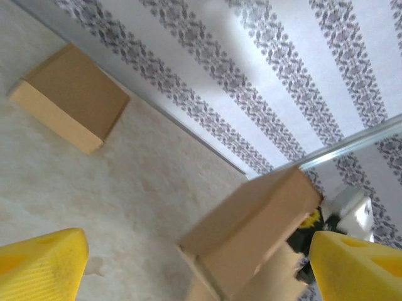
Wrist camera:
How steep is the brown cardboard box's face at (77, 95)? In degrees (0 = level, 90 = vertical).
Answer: 1°.
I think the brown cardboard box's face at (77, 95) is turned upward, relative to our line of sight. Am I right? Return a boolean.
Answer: True
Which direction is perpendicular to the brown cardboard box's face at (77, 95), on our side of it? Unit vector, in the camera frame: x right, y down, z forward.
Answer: (0.77, -0.42, -0.47)
